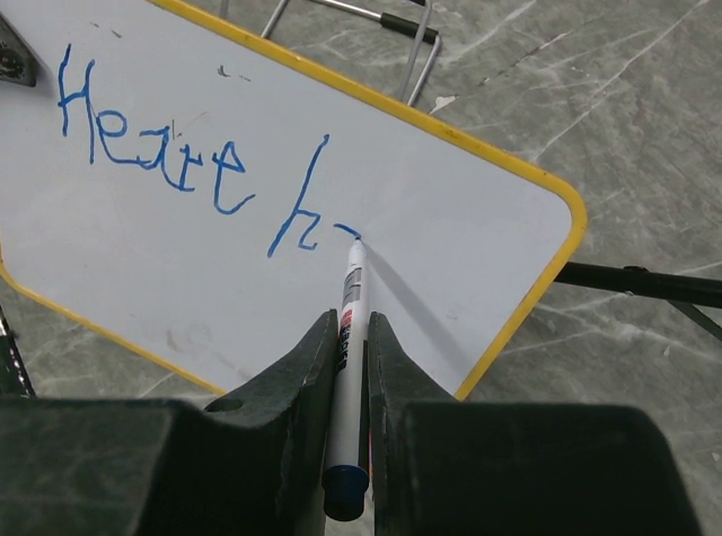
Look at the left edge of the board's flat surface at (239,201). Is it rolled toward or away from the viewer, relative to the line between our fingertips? away
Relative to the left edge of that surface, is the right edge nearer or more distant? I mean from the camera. nearer
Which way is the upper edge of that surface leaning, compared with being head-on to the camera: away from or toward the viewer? toward
